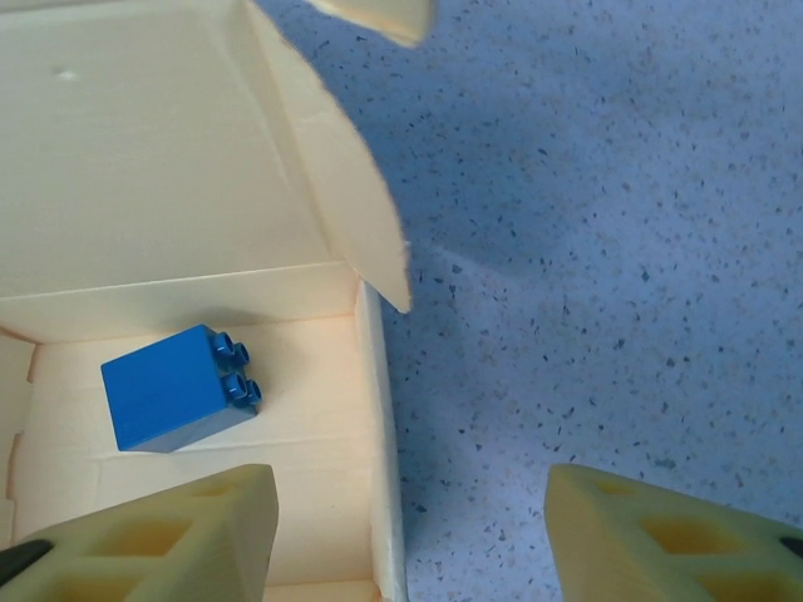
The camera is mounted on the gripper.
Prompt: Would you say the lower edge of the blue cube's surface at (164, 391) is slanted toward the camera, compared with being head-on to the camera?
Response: yes

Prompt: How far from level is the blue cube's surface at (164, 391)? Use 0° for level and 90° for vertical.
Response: 2 degrees

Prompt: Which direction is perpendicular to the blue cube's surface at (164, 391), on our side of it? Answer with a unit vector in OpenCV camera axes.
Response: x=-0.03, y=-0.29, z=-0.96

